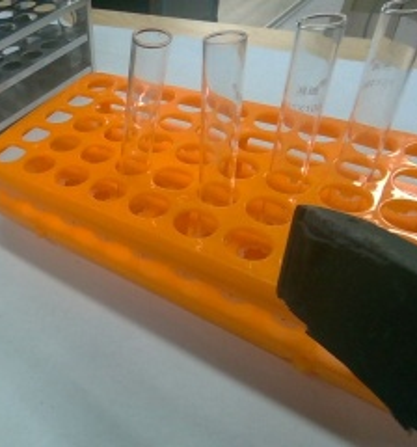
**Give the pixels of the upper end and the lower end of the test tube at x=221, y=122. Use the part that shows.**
x=226, y=31 and x=217, y=205

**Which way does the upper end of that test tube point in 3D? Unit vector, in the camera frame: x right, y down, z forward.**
[0.02, -0.70, -0.71]

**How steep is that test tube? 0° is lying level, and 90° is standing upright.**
84 degrees

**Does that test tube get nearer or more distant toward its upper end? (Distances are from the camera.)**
Nearer

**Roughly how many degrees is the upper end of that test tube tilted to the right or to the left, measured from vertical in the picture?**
To the right by 3 degrees

